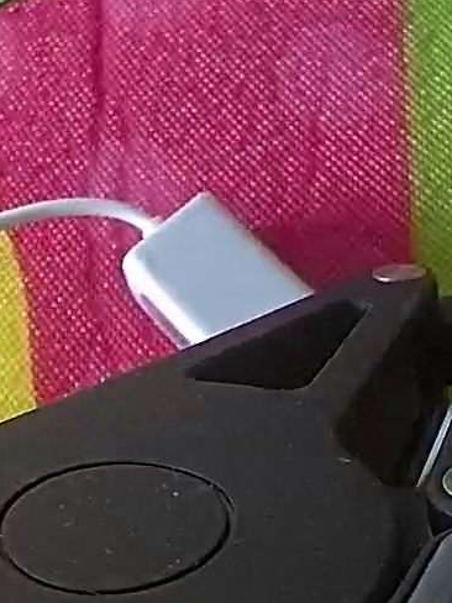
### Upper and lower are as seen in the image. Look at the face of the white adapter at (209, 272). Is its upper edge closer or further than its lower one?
Further

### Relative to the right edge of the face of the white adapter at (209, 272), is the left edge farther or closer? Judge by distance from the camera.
Farther

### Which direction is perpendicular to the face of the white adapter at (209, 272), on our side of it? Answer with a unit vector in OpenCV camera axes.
[-0.15, -0.47, -0.87]

